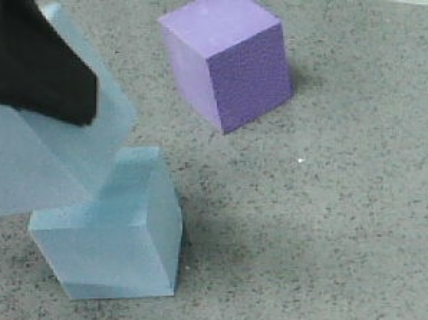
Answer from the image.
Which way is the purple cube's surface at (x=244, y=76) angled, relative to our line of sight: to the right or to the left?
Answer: Right.
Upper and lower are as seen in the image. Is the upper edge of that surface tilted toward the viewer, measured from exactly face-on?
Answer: Yes.
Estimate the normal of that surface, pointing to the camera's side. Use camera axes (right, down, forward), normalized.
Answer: [0.55, 0.47, -0.69]
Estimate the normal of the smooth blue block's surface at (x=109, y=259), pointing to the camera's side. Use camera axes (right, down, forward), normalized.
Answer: [-0.06, 0.68, -0.73]
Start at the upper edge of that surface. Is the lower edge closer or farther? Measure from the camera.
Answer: Farther.
